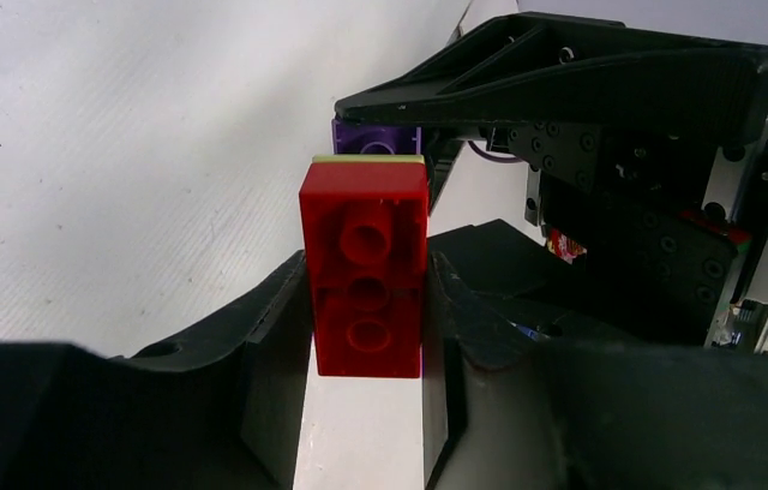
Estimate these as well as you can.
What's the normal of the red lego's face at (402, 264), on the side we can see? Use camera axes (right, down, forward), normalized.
[-0.03, 0.53, -0.85]

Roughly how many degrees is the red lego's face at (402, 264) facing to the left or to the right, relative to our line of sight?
0 deg

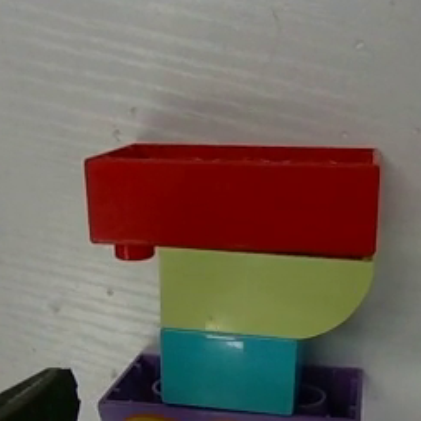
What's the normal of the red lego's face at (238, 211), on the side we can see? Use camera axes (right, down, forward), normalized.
[-0.22, 0.16, -0.96]

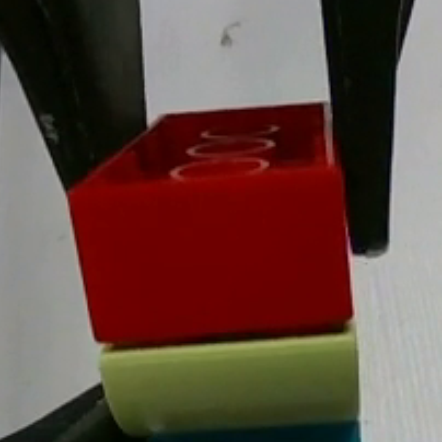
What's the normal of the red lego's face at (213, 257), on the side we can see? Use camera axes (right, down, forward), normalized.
[-0.13, 0.25, -0.96]

